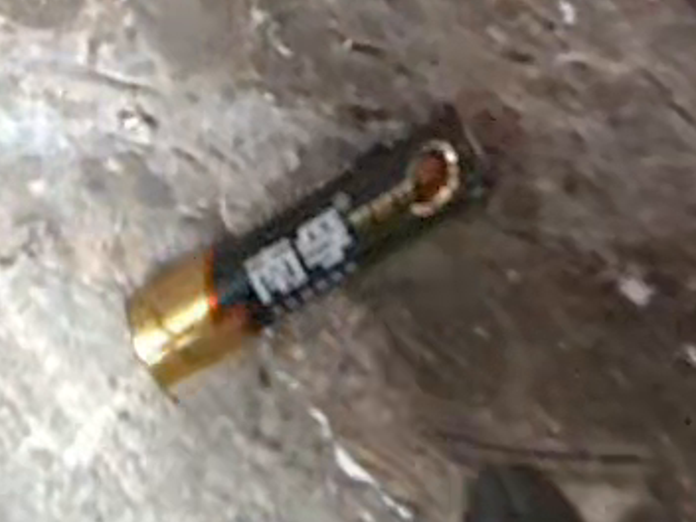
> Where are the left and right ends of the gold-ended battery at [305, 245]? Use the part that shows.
[135, 352] and [473, 141]
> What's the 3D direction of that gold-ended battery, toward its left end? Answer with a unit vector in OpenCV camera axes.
x=-0.86, y=0.49, z=0.12
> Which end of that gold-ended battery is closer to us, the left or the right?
The right end.
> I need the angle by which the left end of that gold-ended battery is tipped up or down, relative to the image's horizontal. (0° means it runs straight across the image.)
32° down.
